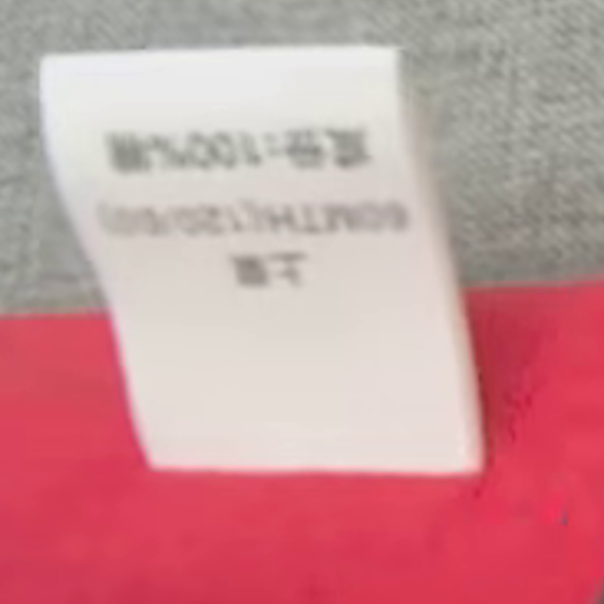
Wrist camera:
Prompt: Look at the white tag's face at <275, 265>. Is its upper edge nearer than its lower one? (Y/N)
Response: Y

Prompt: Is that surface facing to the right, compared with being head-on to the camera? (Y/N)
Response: N

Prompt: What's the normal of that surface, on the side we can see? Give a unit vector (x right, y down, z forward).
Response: (-0.39, 0.50, -0.77)

